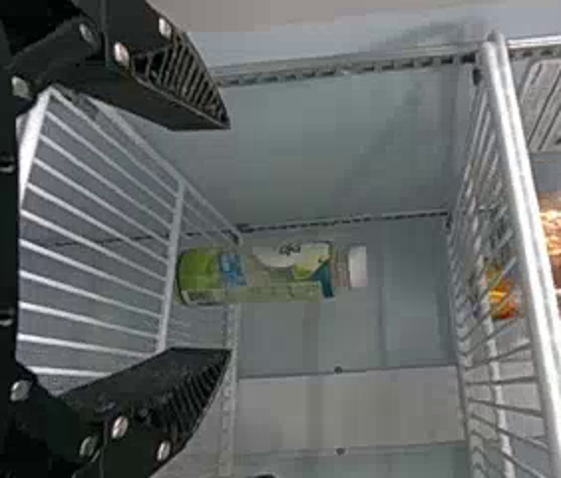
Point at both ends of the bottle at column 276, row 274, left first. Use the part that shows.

column 178, row 280 and column 366, row 268

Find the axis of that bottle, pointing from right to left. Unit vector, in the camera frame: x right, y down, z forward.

(-0.97, 0.06, 0.22)

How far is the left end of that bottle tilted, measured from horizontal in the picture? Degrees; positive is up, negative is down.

-3

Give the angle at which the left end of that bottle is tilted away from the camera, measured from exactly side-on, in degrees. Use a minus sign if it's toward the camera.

14

